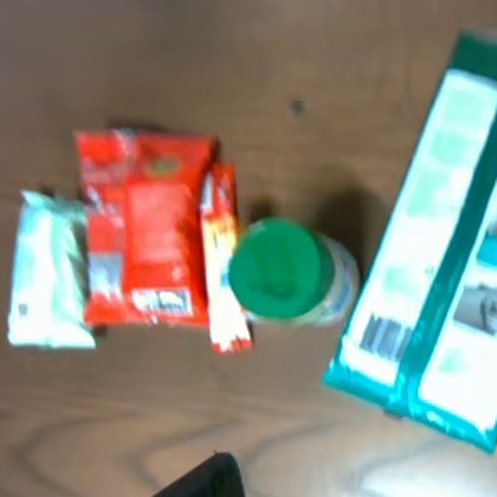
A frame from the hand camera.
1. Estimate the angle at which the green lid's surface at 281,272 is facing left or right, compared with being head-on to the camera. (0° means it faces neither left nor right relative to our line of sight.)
left by 26°
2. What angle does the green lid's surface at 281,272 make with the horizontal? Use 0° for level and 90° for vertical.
1°
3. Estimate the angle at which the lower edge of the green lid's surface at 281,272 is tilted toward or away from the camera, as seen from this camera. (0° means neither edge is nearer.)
toward by 7°
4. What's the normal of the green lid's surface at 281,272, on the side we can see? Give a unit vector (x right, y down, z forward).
[-0.48, -0.15, -0.86]
